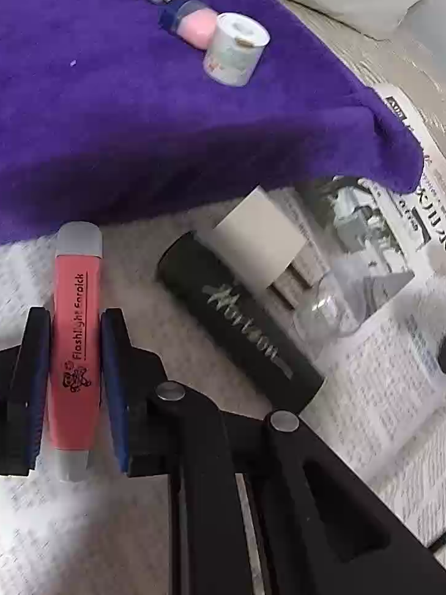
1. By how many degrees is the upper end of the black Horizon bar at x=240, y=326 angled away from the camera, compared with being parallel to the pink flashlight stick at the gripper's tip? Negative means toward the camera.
-19
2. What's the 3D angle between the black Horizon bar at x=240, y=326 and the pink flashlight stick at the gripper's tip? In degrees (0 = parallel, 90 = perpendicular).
41 degrees
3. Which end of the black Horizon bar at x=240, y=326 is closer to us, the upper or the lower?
Upper
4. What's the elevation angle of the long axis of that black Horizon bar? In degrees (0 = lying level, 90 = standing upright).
0 degrees
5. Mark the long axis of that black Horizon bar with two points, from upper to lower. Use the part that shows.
x=167, y=248 and x=309, y=404
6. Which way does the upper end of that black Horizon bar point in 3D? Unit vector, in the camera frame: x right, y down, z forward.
x=-0.69, y=-0.72, z=-0.10
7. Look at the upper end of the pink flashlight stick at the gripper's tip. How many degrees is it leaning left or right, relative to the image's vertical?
Right by 1 degree
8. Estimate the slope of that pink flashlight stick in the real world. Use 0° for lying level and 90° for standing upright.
0 degrees
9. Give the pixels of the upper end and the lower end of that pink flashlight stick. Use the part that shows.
x=77, y=222 and x=71, y=469
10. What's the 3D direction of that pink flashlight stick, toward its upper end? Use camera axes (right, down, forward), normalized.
x=-0.11, y=-0.97, z=0.23
